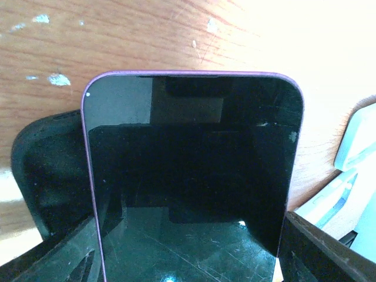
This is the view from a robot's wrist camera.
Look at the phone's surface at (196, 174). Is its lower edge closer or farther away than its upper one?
farther away

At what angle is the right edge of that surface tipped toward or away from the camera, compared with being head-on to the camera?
6° away from the camera

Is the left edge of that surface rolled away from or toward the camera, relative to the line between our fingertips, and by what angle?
4° toward the camera

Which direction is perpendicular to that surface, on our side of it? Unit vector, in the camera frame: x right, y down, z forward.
(0.07, 0.28, -0.96)

